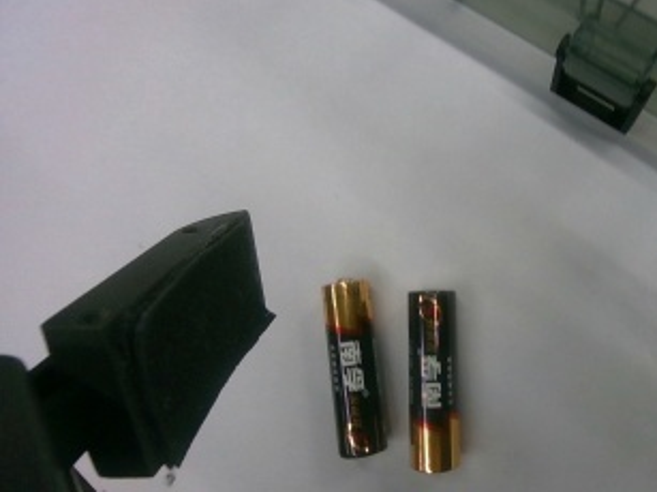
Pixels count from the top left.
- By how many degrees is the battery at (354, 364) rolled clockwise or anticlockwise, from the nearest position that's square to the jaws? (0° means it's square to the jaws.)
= Anticlockwise by 9 deg
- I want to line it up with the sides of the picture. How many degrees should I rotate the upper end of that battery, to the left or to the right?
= Turn it right by 6 deg
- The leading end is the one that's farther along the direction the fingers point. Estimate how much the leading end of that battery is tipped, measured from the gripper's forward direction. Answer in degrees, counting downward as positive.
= -66
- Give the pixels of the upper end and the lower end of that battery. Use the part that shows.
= (344, 279) and (364, 456)
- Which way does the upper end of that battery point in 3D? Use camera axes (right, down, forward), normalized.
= (-0.11, -0.99, 0.10)
